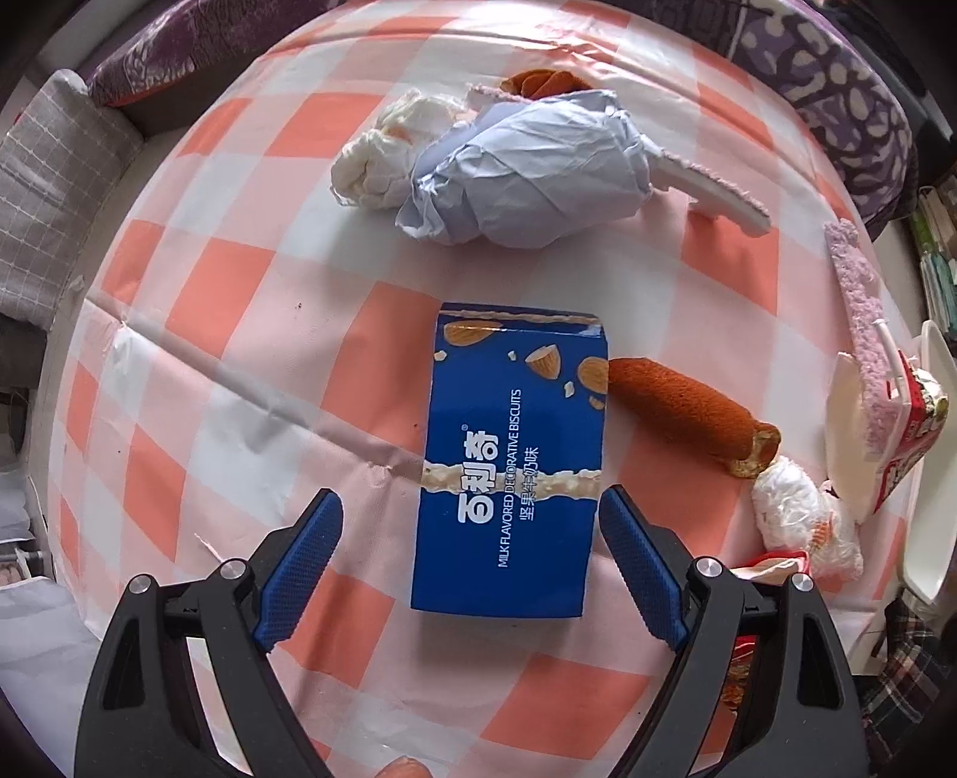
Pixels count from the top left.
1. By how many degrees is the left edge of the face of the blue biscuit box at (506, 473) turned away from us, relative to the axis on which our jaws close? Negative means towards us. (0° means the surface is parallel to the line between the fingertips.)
4
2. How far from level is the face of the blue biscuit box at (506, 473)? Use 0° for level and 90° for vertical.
1 deg
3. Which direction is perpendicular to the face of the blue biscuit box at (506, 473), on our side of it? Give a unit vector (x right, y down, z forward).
x=-0.04, y=-0.16, z=-0.99
